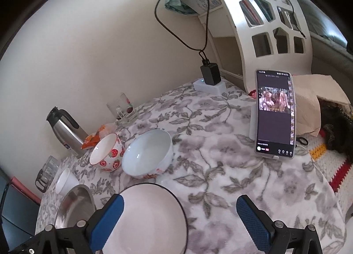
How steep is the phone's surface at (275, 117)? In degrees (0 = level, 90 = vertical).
39°.

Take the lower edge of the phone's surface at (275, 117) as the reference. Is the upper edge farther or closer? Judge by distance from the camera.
Farther.

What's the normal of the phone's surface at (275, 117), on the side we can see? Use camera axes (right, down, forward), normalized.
x=-0.57, y=-0.13, z=-0.81

